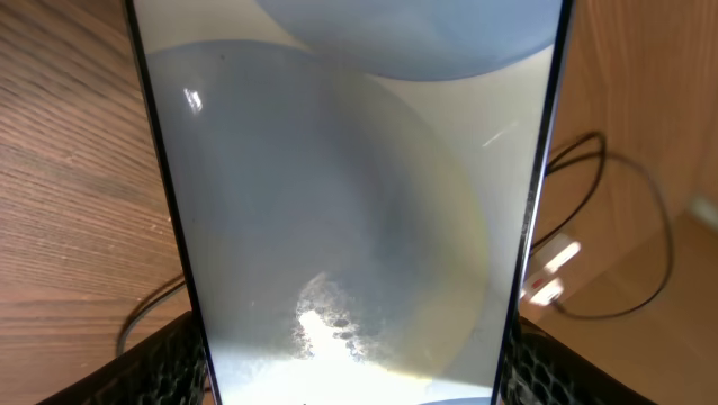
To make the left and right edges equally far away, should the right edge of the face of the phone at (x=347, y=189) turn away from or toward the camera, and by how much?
turn it away from the camera by 2°

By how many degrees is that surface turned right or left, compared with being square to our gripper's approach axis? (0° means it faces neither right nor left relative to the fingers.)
0°

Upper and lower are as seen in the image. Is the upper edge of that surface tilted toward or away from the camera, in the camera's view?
toward the camera

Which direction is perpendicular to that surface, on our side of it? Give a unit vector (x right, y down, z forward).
[-0.01, 0.37, -0.93]

